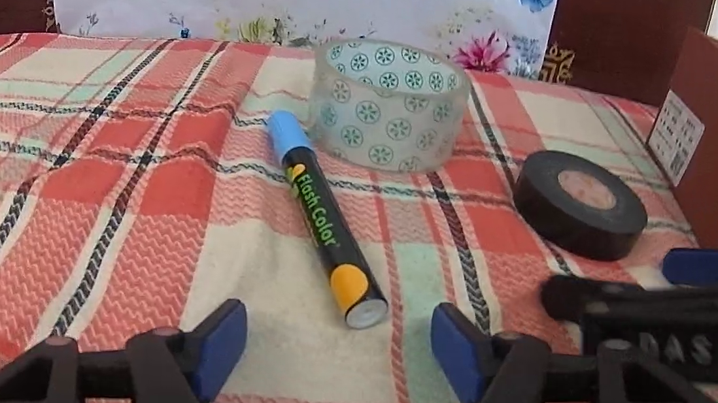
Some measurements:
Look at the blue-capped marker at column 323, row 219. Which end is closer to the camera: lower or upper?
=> the lower end
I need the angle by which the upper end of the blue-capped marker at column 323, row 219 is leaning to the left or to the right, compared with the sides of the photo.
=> 24° to the left
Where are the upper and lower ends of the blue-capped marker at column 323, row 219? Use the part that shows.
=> column 276, row 111 and column 371, row 326
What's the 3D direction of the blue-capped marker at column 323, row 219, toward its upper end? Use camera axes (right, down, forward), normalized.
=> [-0.33, -0.59, 0.73]
